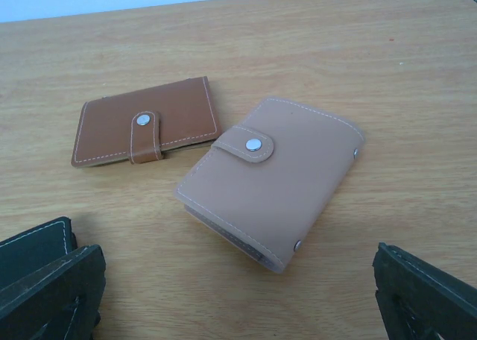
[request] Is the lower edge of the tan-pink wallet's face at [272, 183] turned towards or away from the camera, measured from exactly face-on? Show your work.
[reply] Normal (right, down, forward): x=-0.11, y=-0.61, z=-0.79
Result: Towards.
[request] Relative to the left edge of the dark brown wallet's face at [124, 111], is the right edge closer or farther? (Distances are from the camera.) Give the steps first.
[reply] Normal (right, down, forward): x=-0.11, y=-0.60, z=-0.79
Result: Closer.
